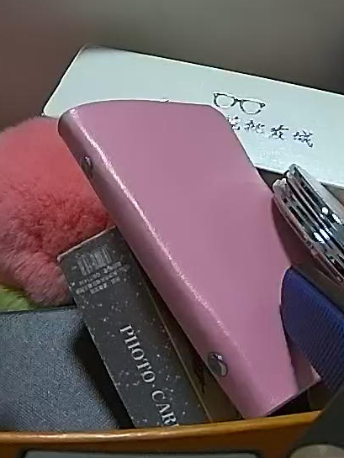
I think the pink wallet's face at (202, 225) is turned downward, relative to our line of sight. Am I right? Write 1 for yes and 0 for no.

0

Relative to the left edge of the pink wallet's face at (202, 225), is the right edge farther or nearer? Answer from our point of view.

farther

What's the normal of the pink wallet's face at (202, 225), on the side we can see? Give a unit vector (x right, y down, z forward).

[0.47, -0.61, -0.64]

